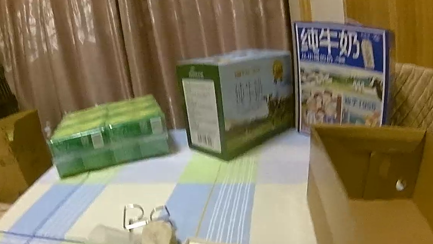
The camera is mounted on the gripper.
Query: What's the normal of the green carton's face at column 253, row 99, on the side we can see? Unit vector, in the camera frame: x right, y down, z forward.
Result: x=0.72, y=0.15, z=-0.68
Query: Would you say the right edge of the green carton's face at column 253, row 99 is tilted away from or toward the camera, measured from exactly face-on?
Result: away
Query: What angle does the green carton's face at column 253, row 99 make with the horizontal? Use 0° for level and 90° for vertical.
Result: 89 degrees
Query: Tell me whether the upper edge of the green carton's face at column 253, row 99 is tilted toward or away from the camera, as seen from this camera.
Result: toward
